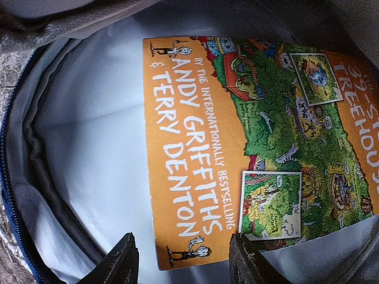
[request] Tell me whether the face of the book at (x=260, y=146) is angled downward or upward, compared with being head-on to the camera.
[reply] Up
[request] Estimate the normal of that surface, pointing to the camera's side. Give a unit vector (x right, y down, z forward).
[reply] [0.06, -0.18, -0.98]
